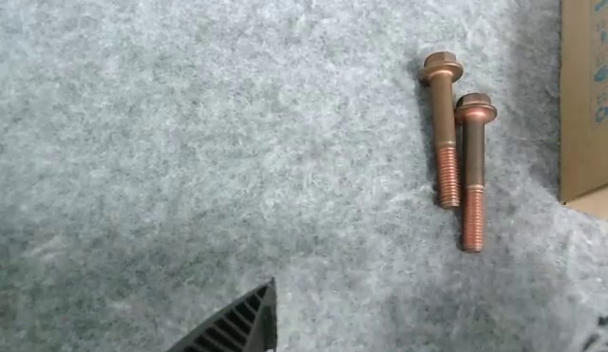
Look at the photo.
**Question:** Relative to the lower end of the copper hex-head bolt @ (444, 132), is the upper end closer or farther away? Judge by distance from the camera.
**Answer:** farther away

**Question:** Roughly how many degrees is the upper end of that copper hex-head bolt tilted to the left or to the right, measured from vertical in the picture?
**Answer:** 5 degrees to the left

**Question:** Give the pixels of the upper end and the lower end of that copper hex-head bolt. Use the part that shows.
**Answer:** (437, 52) and (451, 208)

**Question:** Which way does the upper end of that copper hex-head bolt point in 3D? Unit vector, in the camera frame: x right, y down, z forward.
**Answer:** x=0.00, y=-0.93, z=0.37

